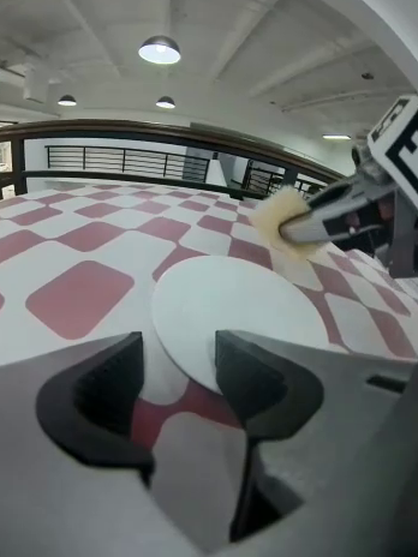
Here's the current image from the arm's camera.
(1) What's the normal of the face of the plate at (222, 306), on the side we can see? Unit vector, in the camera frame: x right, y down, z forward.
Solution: (0.23, -0.77, -0.59)
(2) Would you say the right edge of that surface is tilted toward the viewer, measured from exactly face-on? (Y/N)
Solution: N
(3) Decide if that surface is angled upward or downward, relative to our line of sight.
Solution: upward
